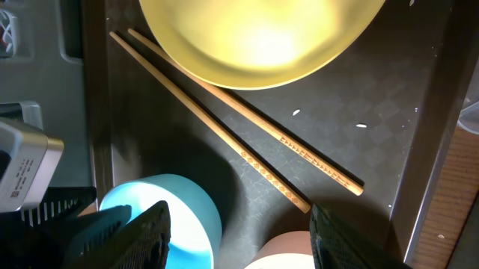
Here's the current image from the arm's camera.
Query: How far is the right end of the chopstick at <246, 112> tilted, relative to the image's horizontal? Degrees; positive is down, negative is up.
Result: 35
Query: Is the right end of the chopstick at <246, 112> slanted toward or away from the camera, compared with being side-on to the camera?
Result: toward
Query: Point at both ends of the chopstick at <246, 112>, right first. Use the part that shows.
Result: <362, 192> and <127, 30>
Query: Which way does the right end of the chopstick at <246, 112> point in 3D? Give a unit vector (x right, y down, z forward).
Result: x=0.80, y=0.57, z=-0.16
